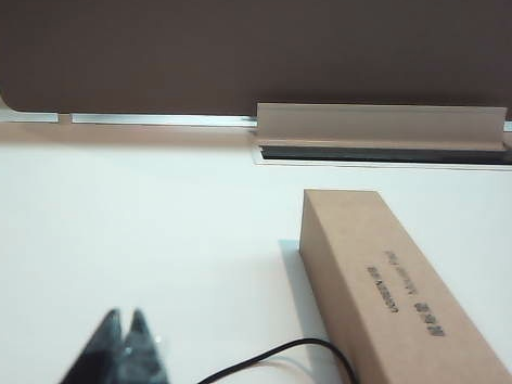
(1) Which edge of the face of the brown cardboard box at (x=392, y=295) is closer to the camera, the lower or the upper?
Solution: Lower.
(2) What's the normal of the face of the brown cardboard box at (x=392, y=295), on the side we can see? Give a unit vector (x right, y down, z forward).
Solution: (0.05, -0.89, -0.44)
